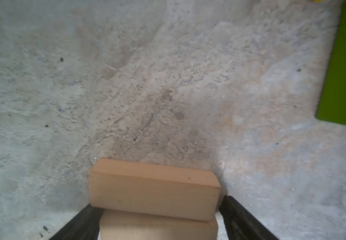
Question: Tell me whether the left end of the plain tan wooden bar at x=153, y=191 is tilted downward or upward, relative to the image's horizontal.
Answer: up

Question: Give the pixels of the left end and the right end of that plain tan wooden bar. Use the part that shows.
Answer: x=86, y=181 and x=220, y=201

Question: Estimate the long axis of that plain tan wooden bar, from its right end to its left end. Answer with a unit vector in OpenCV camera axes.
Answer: x=-0.99, y=-0.14, z=-0.07

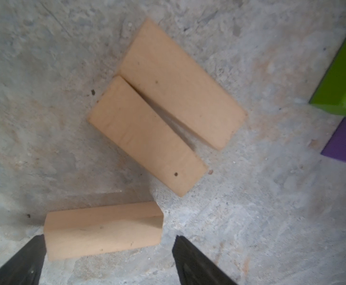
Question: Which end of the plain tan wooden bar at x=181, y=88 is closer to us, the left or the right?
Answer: left

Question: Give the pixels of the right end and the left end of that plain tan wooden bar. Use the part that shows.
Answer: x=236, y=136 and x=130, y=45

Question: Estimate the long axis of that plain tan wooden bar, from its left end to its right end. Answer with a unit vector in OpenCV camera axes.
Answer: x=0.67, y=0.47, z=0.57

